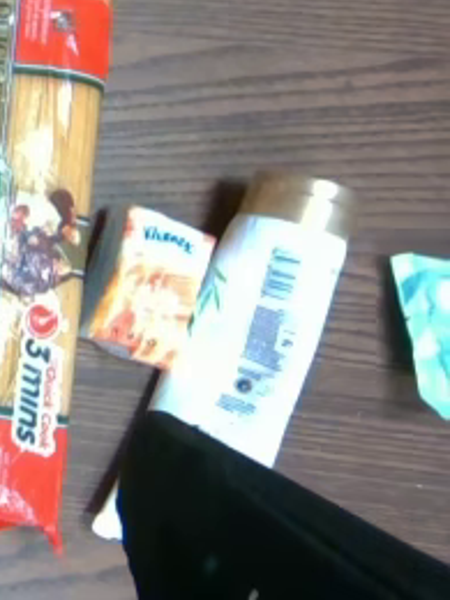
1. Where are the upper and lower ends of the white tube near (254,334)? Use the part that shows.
(292,221) and (216,446)
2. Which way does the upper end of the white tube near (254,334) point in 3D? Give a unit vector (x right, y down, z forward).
[0.30, -0.95, -0.02]
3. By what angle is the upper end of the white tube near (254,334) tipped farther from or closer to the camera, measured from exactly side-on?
closer by 3°
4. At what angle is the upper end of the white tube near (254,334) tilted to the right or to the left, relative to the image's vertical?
right by 18°
